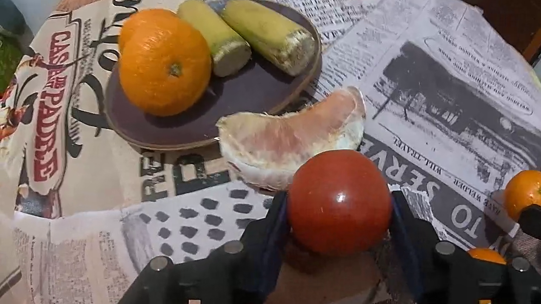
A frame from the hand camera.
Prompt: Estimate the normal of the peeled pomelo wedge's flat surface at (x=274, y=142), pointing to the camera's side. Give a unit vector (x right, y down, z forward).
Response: [0.24, -0.44, -0.86]

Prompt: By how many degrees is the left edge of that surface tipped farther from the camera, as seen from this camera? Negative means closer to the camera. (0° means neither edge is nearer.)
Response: -17

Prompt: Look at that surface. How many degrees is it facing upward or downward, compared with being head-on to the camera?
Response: 29 deg upward

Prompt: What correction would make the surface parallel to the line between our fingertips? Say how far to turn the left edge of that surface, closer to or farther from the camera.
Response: turn it 26 deg farther from the camera

